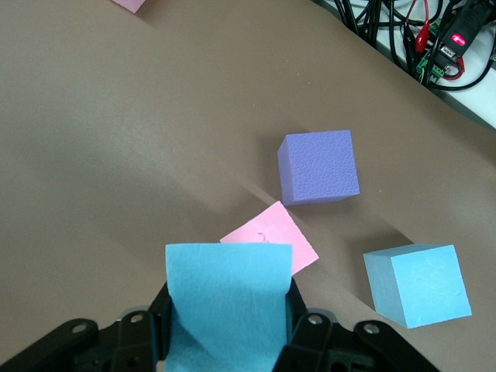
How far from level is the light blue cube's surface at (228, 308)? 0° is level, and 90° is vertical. 5°.
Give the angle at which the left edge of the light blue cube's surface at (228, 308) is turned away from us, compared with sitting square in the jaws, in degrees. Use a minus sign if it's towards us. -2
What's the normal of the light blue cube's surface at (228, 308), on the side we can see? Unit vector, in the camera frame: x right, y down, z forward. (0.01, -0.08, -1.00)
